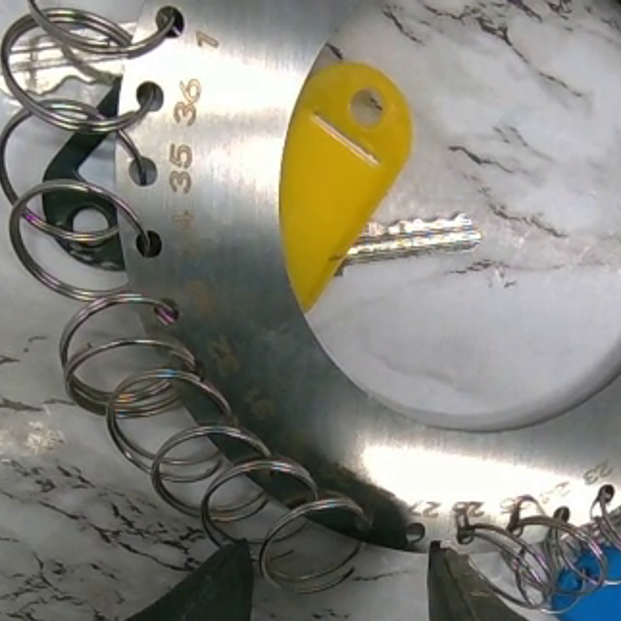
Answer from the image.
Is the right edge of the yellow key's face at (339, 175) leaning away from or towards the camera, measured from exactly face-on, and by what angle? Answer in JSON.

{"direction": "away", "degrees": 14}

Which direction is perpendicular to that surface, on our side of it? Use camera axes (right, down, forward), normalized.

[0.21, 0.12, -0.97]

